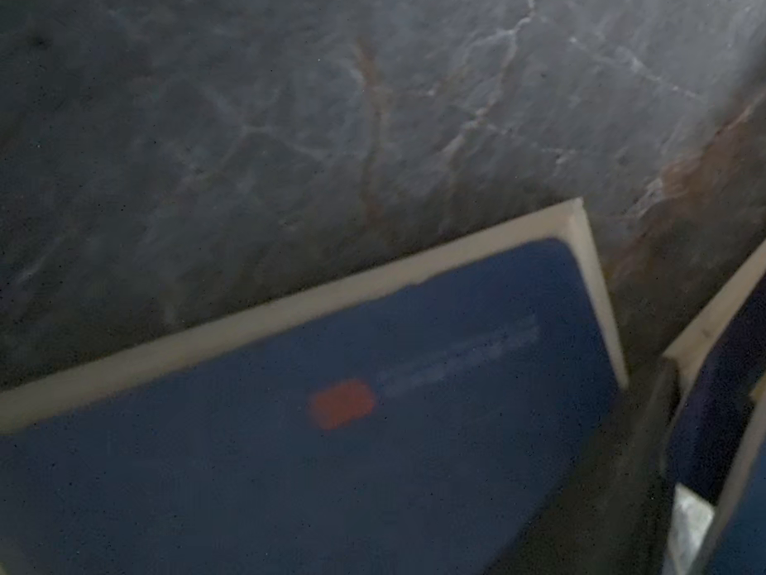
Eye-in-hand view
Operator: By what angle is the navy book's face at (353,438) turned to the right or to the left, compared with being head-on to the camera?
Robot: To the left by 19°.
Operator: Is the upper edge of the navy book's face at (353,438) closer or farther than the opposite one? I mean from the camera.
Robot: Closer.
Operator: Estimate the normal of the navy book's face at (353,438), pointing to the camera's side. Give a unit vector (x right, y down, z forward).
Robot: [-0.29, 0.37, -0.88]
